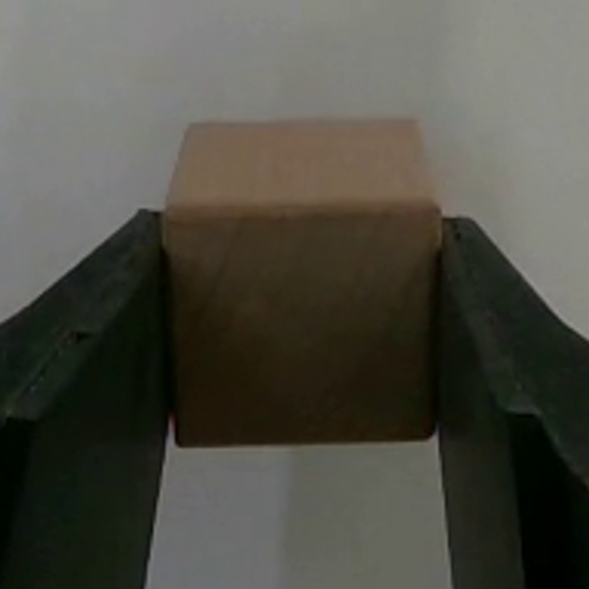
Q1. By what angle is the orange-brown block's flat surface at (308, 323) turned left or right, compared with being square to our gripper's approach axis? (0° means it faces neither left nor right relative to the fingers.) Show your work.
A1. Normal (right, down, forward): [0.00, 0.43, -0.90]
Fingers: [0.03, -0.86, 0.51]
Result: 4° right.

